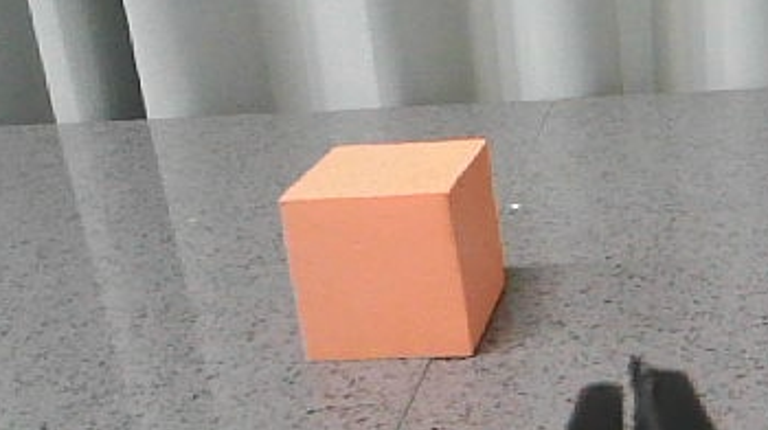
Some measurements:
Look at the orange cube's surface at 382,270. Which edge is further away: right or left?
left

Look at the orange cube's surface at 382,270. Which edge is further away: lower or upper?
lower

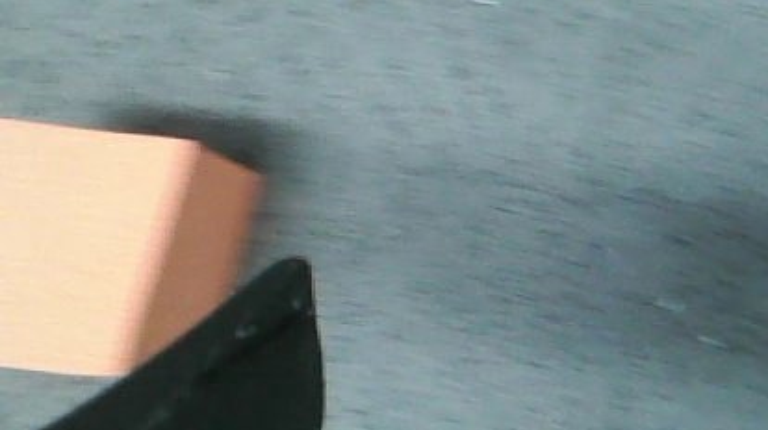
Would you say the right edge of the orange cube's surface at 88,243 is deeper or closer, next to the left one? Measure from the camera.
closer

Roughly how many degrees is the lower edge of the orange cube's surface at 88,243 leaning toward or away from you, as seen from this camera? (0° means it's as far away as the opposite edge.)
toward by 7 degrees

